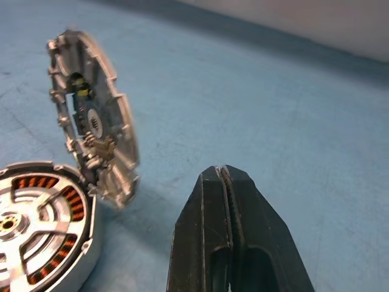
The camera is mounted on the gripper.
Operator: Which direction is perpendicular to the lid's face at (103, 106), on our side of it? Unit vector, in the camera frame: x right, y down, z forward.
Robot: x=-0.68, y=0.33, z=-0.66
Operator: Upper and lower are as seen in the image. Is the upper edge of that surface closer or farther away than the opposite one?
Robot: closer
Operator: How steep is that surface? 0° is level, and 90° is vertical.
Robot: 80°
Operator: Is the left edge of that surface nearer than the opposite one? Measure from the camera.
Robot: no
